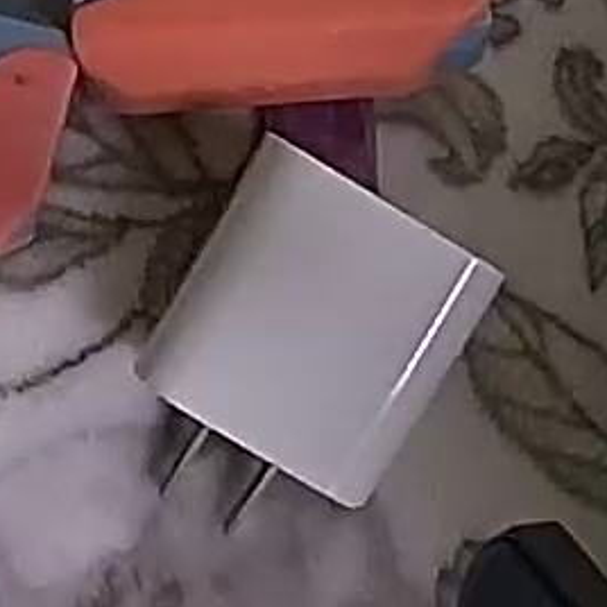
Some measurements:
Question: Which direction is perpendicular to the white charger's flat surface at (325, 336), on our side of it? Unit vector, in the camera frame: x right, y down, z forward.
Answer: (0.10, 0.17, -0.98)

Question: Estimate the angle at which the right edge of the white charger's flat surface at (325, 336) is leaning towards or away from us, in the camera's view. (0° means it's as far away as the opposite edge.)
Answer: away by 7 degrees

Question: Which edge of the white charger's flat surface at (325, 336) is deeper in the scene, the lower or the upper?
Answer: lower

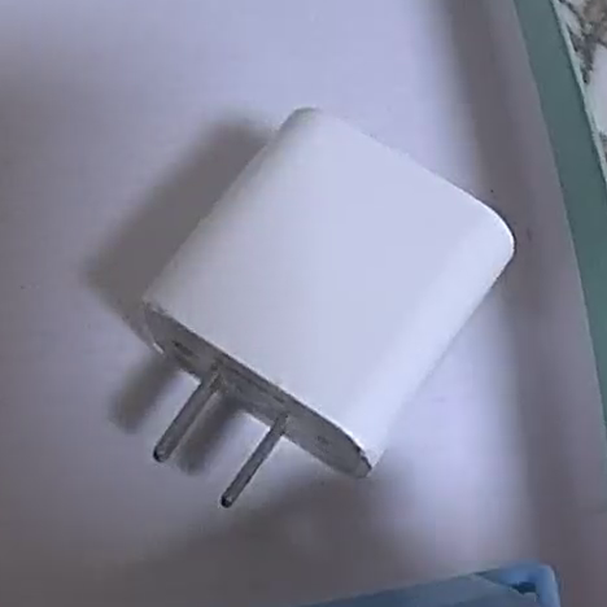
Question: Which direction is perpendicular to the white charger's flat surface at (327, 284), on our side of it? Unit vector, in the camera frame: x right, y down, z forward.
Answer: (0.05, -0.37, -0.93)

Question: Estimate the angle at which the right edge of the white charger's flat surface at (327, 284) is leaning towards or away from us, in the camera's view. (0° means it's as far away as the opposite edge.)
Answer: away by 5 degrees

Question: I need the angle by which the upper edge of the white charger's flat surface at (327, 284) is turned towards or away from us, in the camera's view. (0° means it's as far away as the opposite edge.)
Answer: away by 23 degrees

